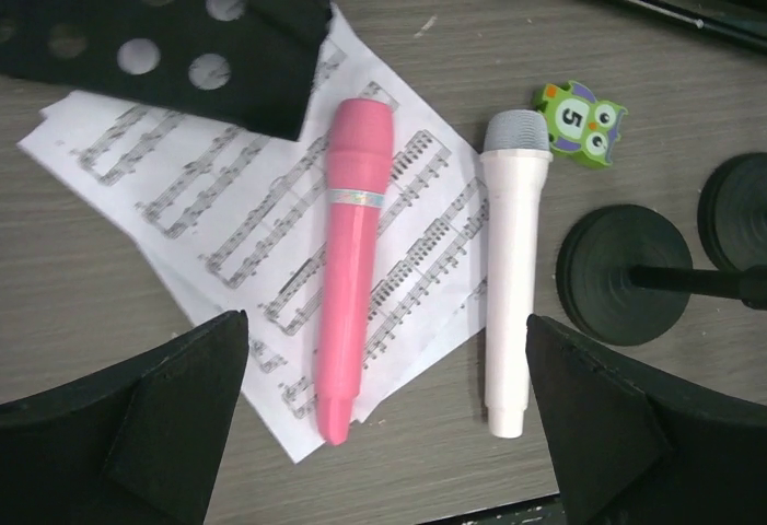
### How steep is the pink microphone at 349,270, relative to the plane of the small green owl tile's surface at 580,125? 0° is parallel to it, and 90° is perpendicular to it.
4°

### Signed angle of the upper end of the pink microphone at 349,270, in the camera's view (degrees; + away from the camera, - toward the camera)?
-7

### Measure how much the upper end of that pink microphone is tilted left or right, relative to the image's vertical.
6° right

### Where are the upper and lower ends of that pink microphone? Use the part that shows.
366,99 and 332,444

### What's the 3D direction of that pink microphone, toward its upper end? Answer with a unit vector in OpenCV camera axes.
(0.11, -0.99, -0.08)

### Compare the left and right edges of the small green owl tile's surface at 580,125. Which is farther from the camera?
the right edge

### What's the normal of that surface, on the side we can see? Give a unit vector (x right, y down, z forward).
(0.14, 0.02, -0.99)

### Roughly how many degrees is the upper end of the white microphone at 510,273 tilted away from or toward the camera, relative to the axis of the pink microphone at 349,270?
2° toward the camera

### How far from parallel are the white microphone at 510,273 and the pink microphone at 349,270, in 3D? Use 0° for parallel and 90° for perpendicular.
5°

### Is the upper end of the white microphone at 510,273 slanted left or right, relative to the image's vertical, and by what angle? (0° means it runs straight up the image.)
2° right

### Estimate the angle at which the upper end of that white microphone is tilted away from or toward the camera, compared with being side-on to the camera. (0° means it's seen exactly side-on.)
7° toward the camera

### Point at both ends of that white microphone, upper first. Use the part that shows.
517,110 and 503,437

